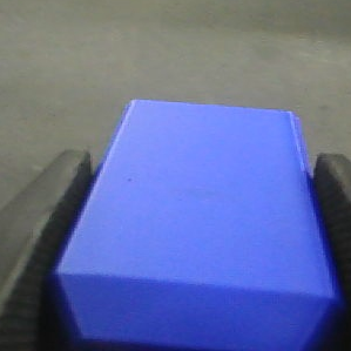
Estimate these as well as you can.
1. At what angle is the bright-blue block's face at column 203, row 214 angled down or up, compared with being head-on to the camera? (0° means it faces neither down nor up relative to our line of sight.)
54° up
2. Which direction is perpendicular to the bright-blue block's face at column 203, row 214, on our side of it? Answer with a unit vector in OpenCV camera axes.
[0.05, -0.85, -0.53]
